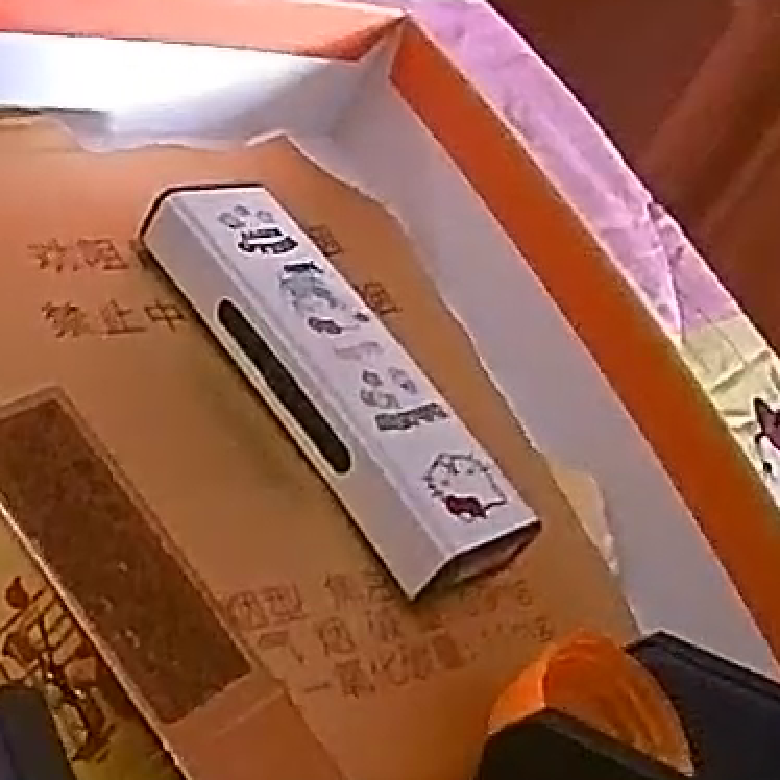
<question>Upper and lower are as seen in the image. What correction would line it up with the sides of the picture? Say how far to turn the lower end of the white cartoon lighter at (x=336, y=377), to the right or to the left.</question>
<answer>turn it 38° to the left</answer>
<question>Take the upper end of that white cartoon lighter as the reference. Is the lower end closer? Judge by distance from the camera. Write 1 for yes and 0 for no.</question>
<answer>1</answer>
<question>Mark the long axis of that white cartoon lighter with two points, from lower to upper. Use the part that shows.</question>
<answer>(x=488, y=578) and (x=175, y=183)</answer>
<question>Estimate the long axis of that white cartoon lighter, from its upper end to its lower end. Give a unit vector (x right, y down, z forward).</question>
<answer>(0.60, 0.72, -0.34)</answer>
